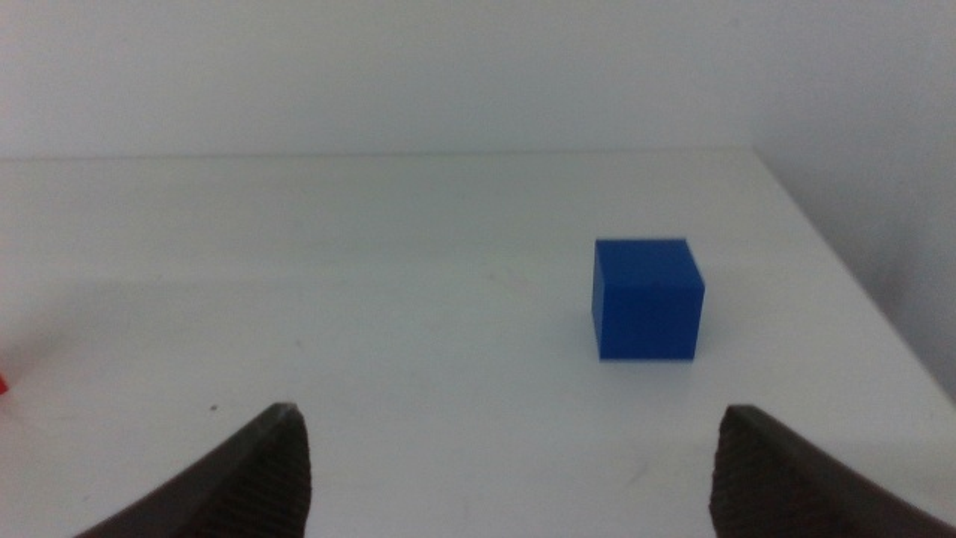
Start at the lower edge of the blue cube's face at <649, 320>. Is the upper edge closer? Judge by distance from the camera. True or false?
true
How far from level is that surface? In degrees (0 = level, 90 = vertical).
88°
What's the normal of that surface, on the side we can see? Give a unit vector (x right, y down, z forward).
(-0.06, 0.57, -0.82)
